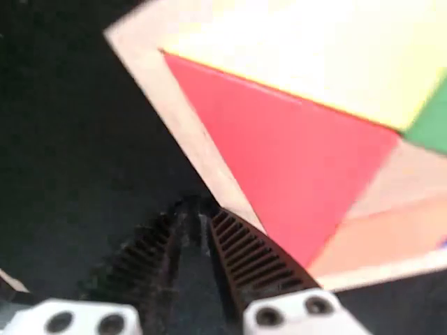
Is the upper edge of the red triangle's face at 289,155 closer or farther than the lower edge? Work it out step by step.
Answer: Normal (right, down, forward): (-0.02, 0.53, -0.85)
Result: closer
